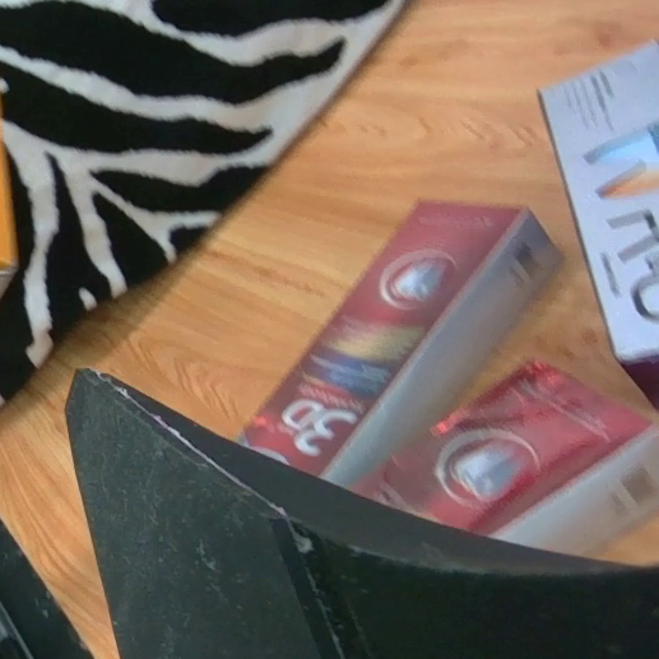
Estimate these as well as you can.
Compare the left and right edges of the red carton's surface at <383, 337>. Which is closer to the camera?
Right.
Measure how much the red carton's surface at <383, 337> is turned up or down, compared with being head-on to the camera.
39° up.
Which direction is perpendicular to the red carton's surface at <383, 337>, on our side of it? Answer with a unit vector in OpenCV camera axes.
(-0.43, -0.58, -0.69)
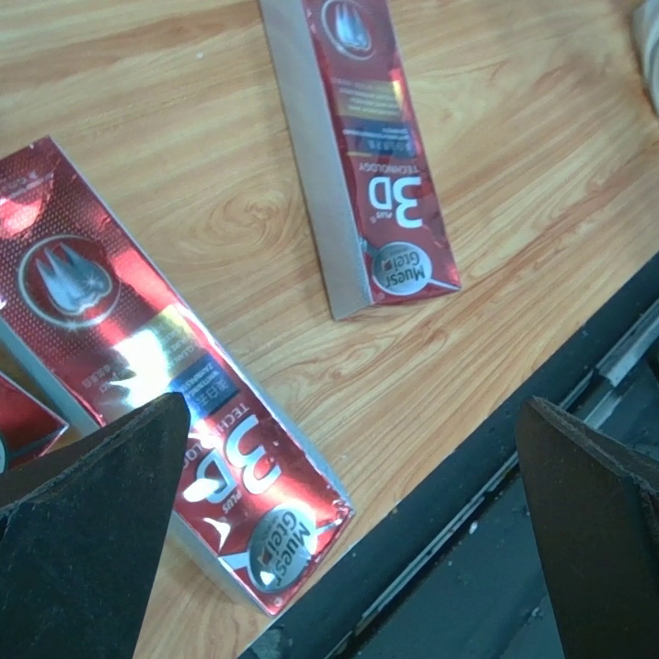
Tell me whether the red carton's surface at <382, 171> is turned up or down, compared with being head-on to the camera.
Up.
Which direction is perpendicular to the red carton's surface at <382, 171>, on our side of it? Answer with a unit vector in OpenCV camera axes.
(0.47, -0.20, -0.86)
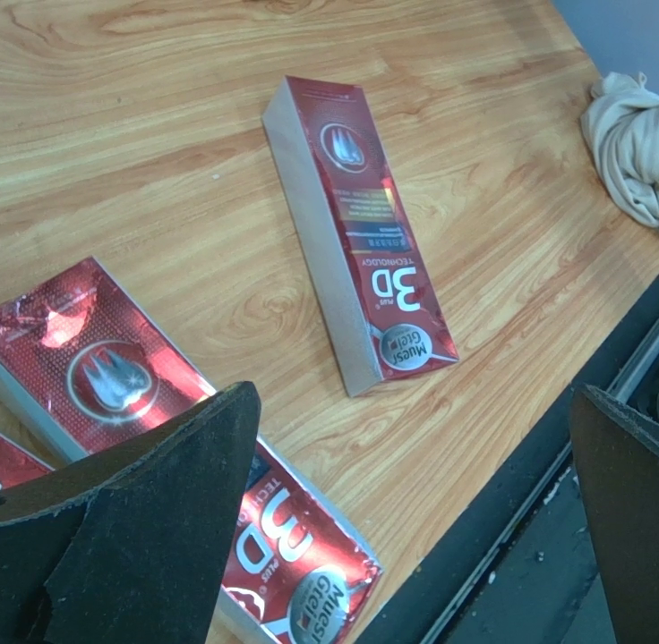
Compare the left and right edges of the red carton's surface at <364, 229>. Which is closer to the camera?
Left.
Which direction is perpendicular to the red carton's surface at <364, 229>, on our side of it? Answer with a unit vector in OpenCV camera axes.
(0.44, -0.36, -0.82)
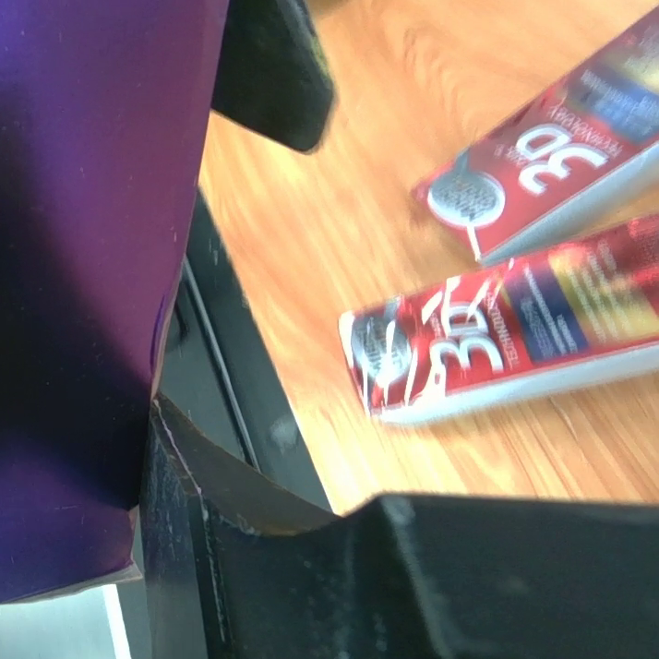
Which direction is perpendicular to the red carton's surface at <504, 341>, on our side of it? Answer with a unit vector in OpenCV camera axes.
(-0.35, -0.27, -0.90)
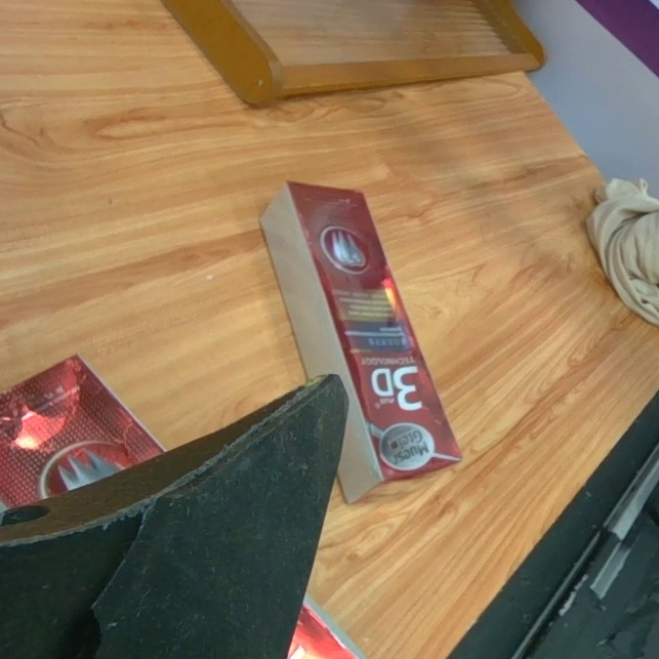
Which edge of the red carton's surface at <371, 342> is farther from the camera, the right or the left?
Right.
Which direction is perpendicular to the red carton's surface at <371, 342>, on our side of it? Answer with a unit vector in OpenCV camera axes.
(0.45, -0.48, -0.75)
